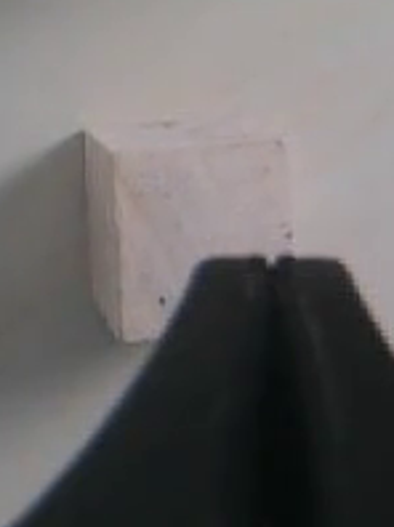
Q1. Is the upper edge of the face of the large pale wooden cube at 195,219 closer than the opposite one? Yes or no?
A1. yes

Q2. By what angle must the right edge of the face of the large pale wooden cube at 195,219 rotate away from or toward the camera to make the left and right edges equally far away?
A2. turn it toward the camera by 13 degrees

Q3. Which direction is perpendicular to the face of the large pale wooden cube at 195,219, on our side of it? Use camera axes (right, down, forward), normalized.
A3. (0.22, 0.20, -0.95)

